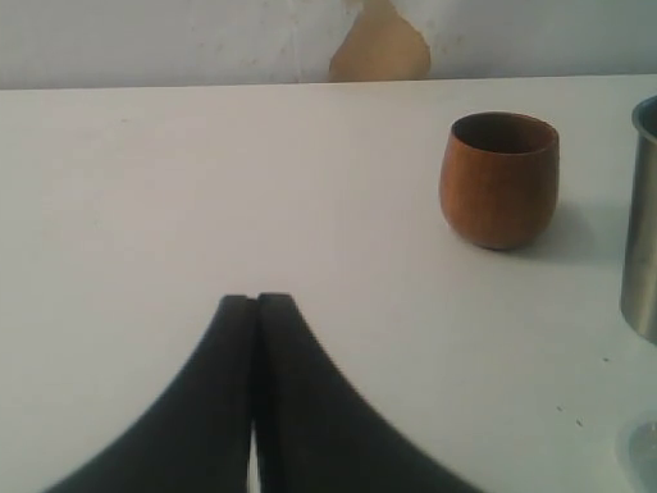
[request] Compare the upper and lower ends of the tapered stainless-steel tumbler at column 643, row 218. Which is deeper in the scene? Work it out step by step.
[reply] Ends: lower column 637, row 341; upper column 649, row 96
Axis, upper to lower (right, down, forward): [0.11, 0.87, 0.48]
Result: Lower
